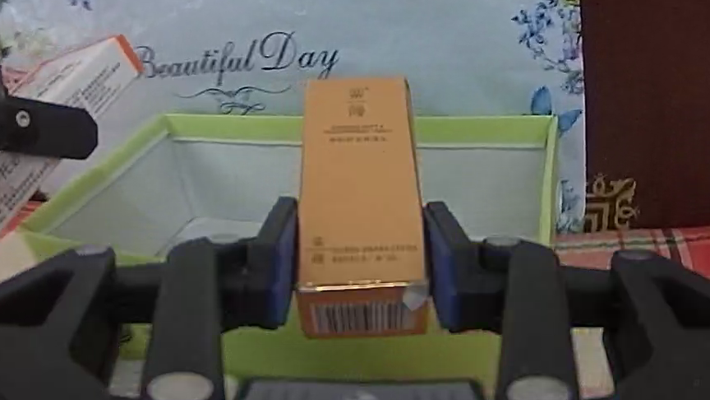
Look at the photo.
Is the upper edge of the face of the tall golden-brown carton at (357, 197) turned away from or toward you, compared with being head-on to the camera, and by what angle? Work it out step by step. Normal (right, down, forward): [-0.06, -0.60, -0.79]
Result: away by 37°
